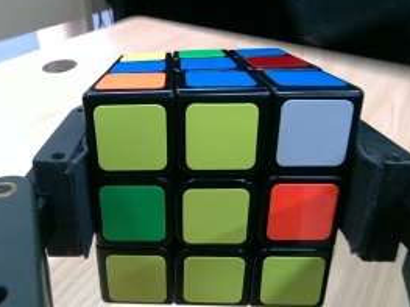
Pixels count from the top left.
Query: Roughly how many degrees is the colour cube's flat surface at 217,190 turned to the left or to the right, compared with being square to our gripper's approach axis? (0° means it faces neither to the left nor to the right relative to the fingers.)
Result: 2° left
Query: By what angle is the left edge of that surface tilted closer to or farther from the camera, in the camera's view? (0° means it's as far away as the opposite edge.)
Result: 6° closer
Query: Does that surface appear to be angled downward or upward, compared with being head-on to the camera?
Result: down
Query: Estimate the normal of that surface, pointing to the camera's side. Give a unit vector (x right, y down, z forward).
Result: [0.06, 0.36, -0.93]
